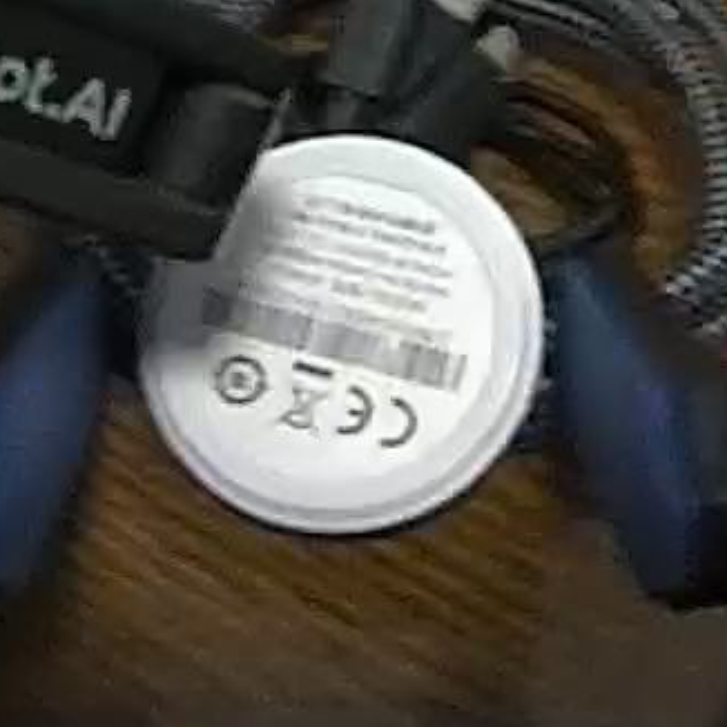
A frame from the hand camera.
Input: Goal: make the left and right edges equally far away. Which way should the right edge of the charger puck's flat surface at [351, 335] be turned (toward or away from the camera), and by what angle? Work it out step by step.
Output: Normal (right, down, forward): x=0.00, y=-0.30, z=-0.96
Result: Turn it 1 degree away from the camera
